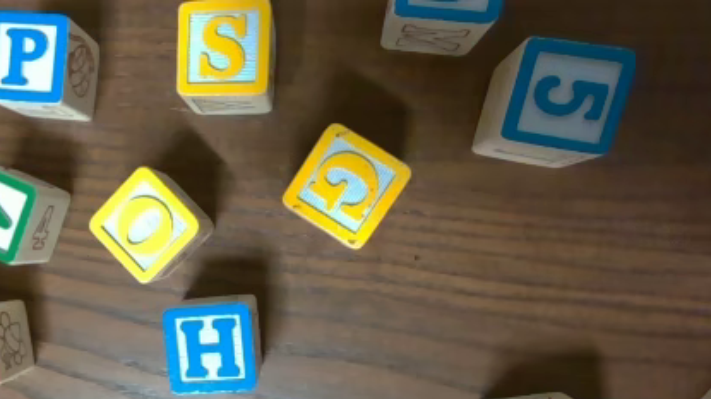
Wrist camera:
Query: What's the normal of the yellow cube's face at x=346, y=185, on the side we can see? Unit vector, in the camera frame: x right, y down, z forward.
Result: [0.07, -0.07, -1.00]
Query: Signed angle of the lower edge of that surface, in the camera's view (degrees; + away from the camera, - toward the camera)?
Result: -5
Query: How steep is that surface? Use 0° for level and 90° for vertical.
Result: 0 deg
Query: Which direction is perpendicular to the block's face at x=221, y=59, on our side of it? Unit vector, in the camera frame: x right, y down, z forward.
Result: [0.07, -0.06, -1.00]
